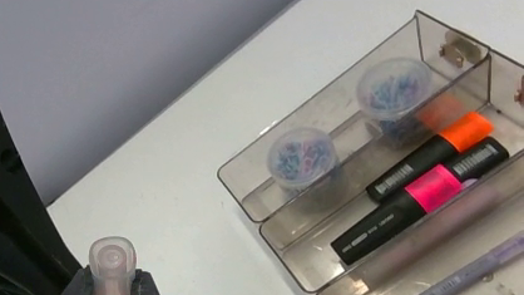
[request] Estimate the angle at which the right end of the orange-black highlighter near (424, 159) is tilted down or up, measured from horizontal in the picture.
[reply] Up by 33°.
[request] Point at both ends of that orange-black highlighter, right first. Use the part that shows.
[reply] (487, 118) and (368, 195)
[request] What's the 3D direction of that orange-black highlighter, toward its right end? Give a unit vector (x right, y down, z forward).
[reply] (0.81, -0.58, 0.03)
